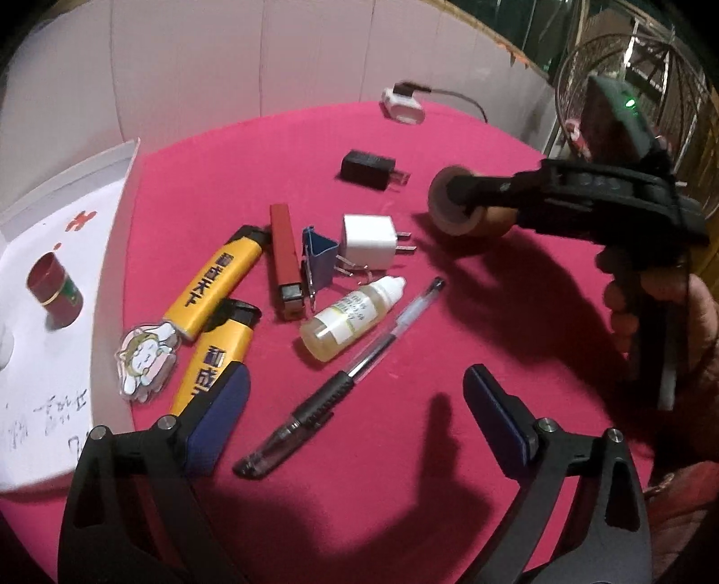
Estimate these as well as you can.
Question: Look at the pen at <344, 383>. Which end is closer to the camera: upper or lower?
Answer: Lower

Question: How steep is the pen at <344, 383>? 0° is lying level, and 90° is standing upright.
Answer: 2 degrees

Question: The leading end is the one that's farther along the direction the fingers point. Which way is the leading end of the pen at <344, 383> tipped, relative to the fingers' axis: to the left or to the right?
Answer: Right

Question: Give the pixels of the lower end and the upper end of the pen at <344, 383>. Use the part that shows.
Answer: <241, 479> and <442, 278>

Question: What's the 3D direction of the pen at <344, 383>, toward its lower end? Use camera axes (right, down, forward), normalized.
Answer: [-0.64, 0.53, -0.56]

